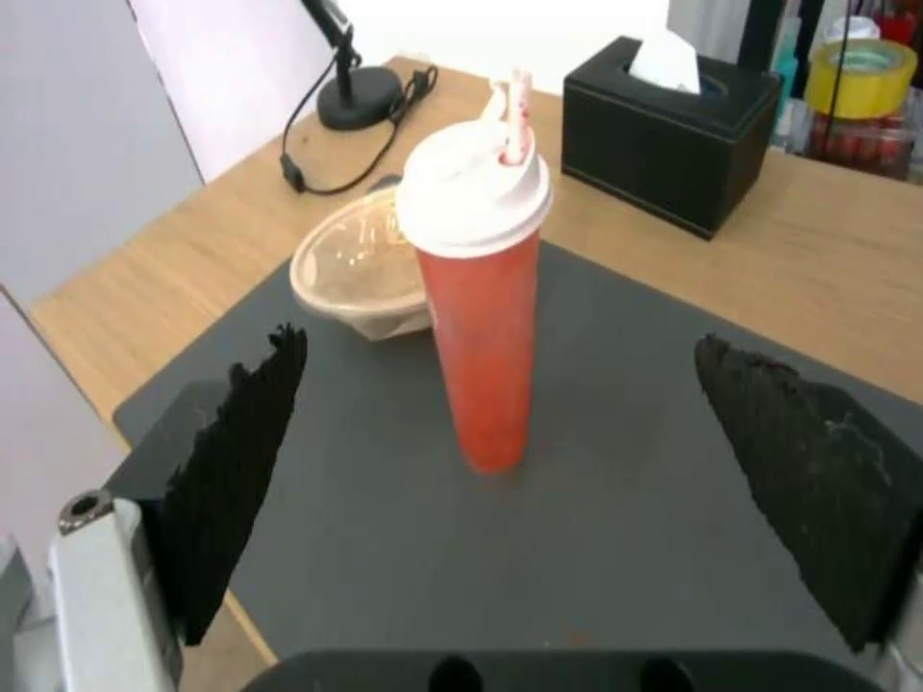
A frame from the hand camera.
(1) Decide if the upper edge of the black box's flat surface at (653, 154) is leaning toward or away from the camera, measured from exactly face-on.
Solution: toward
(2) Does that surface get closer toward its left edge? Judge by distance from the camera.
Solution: no
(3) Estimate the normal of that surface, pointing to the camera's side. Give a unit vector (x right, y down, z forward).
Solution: x=-0.68, y=0.58, z=-0.45
